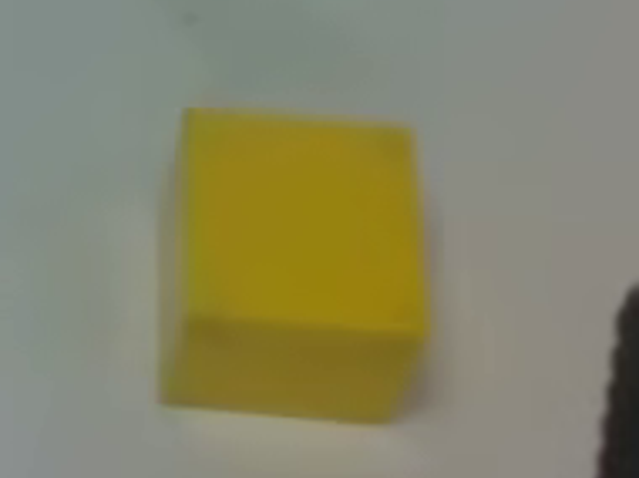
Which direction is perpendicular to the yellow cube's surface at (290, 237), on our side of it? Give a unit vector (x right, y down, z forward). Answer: (0.16, -0.42, -0.90)
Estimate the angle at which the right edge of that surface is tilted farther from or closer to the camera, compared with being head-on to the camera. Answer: farther by 9 degrees
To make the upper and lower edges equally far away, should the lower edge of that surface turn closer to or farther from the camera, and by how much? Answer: turn it farther from the camera by 25 degrees
